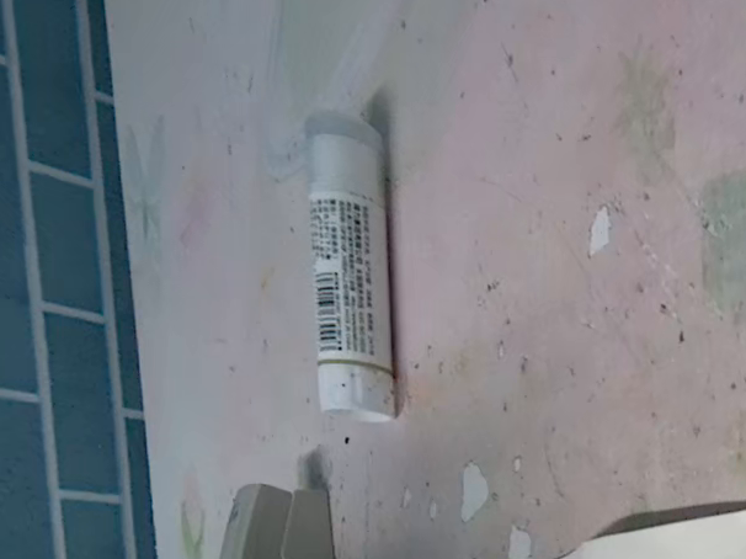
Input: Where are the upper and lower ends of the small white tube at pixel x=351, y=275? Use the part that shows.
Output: x=346, y=114 and x=356, y=418
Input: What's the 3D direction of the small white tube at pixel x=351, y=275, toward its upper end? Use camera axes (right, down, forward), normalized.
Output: (0.08, -0.95, 0.29)
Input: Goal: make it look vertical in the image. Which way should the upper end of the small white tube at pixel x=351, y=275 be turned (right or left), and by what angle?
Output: turn it 2° right
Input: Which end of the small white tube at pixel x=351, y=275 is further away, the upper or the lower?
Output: the upper end
